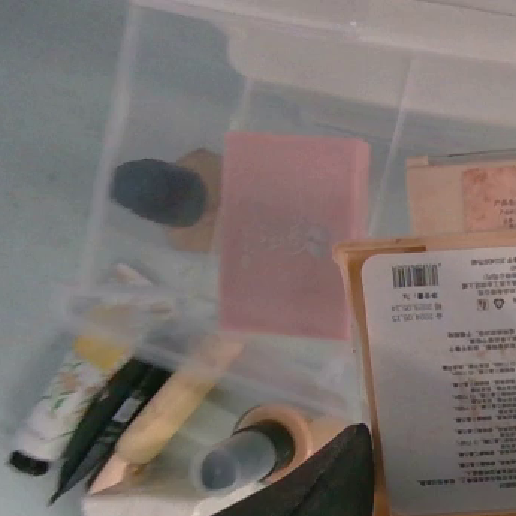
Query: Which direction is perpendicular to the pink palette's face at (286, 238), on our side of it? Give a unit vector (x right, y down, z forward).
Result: (-0.45, -0.07, -0.89)
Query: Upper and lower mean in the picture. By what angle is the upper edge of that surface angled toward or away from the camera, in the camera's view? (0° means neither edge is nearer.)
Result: 6 degrees away
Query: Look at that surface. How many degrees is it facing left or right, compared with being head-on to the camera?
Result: 25 degrees left
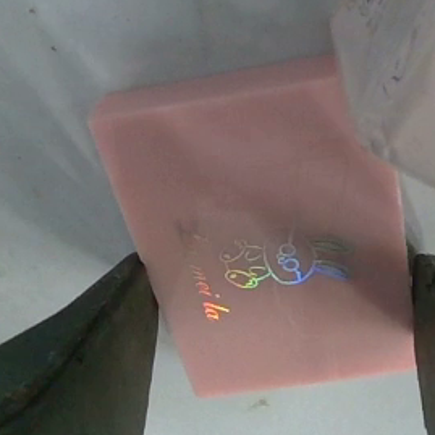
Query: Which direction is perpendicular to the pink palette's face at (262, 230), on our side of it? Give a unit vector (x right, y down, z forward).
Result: (-0.11, 0.56, -0.82)
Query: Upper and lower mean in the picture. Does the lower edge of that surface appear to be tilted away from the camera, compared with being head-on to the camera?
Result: yes
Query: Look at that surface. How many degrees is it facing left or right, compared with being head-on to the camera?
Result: 4 degrees left
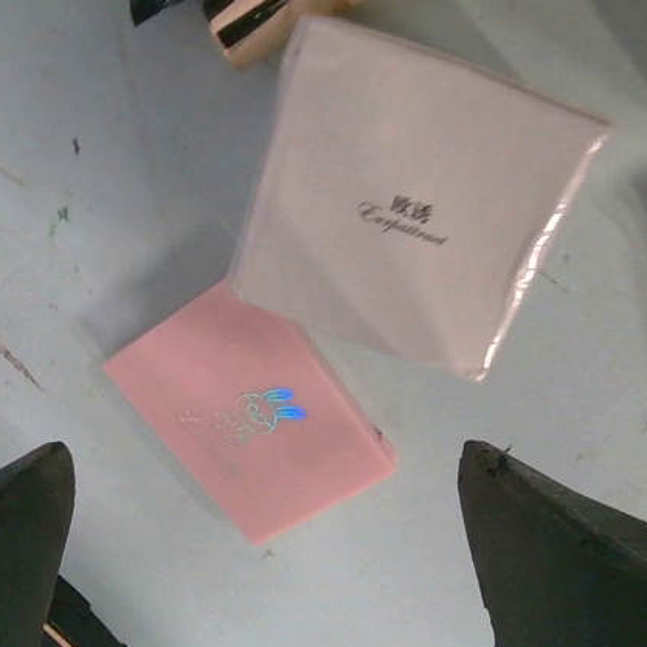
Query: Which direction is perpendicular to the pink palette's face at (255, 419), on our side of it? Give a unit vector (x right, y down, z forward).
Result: (-0.04, 0.33, -0.94)
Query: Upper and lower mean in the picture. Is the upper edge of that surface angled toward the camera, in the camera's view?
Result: yes
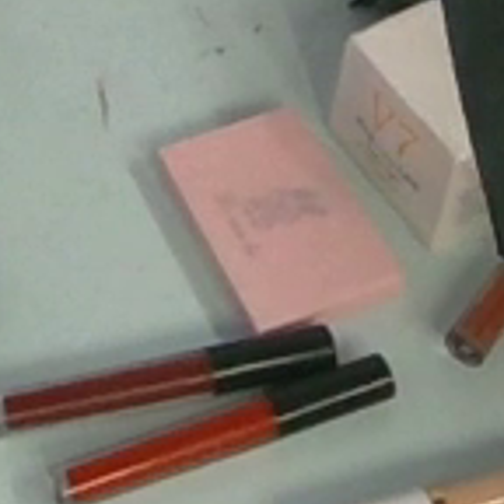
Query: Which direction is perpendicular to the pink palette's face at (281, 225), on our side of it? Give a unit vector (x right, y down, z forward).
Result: (0.09, -0.54, -0.84)
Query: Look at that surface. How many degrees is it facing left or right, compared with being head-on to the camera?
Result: 7 degrees right
